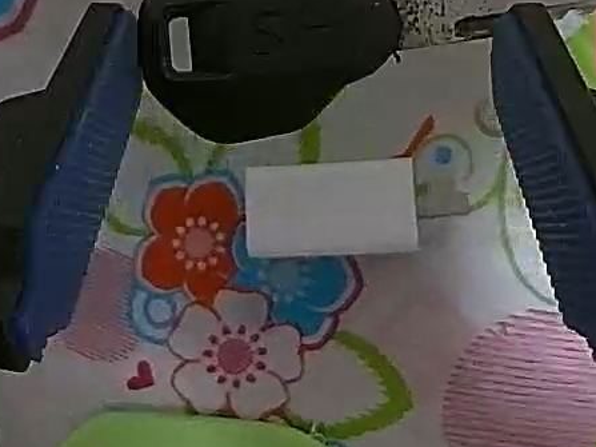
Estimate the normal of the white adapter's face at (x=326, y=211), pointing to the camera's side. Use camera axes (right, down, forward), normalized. [-0.06, -0.04, -1.00]
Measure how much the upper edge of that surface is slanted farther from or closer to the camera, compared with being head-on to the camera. 3 deg farther from the camera.
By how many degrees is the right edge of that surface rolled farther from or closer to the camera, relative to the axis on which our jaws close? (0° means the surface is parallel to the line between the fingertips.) 3 deg closer to the camera.
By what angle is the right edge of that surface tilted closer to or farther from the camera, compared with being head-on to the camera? 2 deg closer to the camera.
